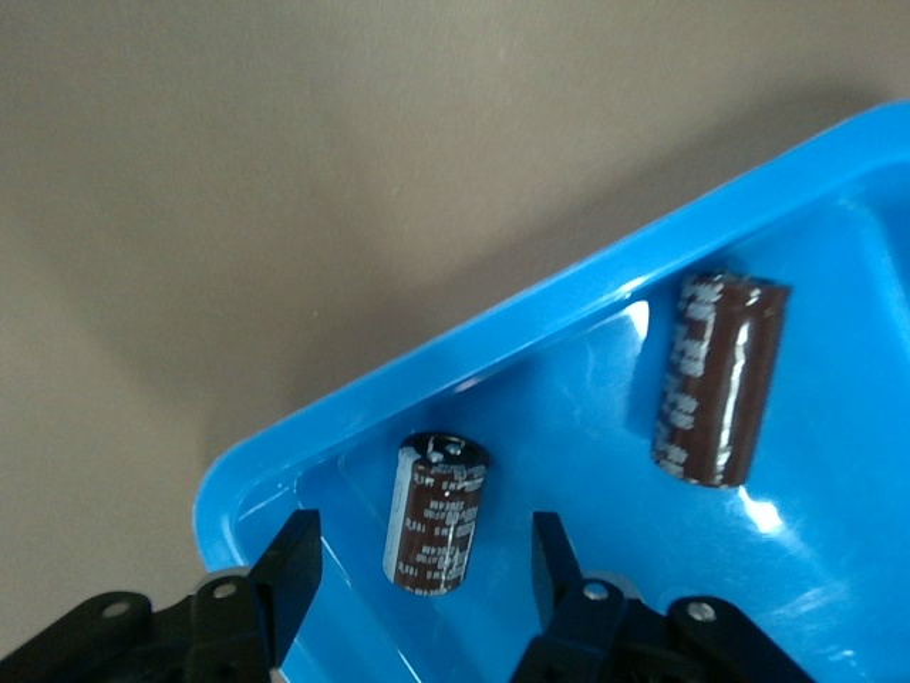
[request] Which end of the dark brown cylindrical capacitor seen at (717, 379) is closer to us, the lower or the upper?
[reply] the upper end
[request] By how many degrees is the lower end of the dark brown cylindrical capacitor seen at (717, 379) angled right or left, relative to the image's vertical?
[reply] left by 10 degrees
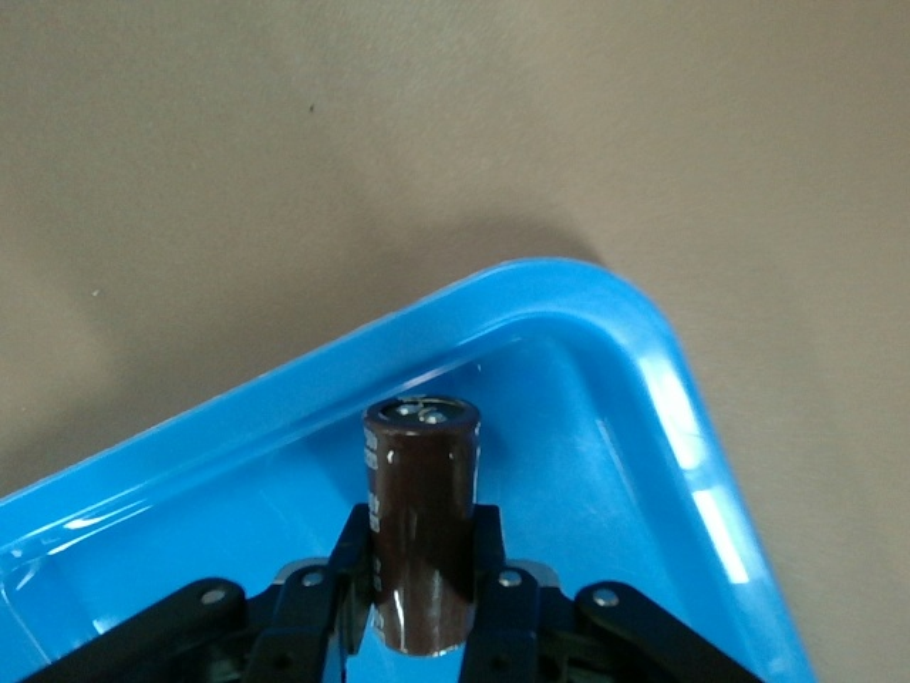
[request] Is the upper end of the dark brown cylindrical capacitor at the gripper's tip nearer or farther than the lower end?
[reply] nearer
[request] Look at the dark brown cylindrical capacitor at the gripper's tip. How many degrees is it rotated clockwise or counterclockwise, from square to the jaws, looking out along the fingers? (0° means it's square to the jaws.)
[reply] clockwise by 1 degree
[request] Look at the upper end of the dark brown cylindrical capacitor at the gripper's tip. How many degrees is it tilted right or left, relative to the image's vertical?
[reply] 0 degrees
